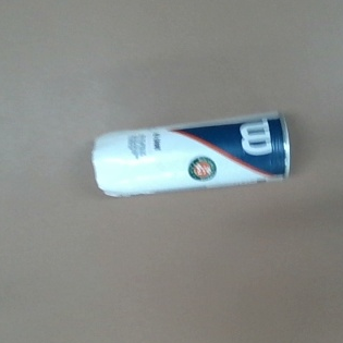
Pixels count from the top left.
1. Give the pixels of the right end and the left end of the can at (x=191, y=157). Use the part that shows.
(x=289, y=145) and (x=94, y=169)
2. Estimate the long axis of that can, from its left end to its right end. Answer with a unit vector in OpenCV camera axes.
[0.99, -0.12, -0.10]
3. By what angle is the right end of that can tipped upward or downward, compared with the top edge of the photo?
Upward by 7°.
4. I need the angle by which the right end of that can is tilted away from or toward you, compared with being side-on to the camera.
Toward me by 3°.
